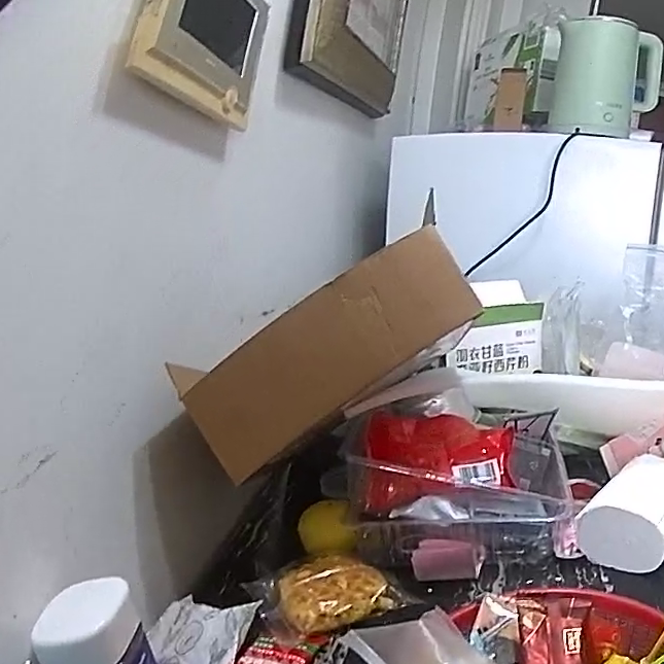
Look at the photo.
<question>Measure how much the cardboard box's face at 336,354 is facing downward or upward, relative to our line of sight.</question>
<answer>up by 2 degrees</answer>
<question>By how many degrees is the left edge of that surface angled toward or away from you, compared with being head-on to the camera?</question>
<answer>away by 2 degrees</answer>
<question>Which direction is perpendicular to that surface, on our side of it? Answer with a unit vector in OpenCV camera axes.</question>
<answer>x=-0.05, y=-0.08, z=-1.00</answer>
